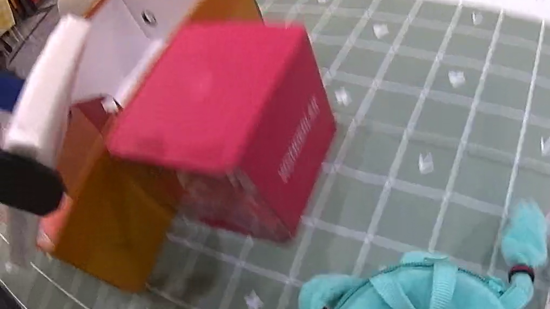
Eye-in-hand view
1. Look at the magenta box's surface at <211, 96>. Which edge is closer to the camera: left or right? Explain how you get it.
Normal (right, down, forward): x=-0.34, y=-0.51, z=-0.79
Result: Right
